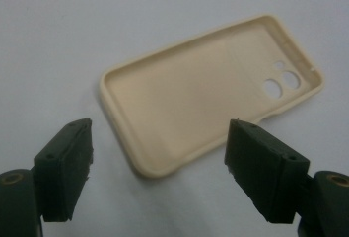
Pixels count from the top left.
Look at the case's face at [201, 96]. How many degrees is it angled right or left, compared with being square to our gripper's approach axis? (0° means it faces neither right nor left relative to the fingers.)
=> 9 degrees right
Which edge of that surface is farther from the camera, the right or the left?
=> right
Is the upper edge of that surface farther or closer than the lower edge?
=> farther
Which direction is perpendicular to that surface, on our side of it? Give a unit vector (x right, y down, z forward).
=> (0.28, -0.31, -0.91)
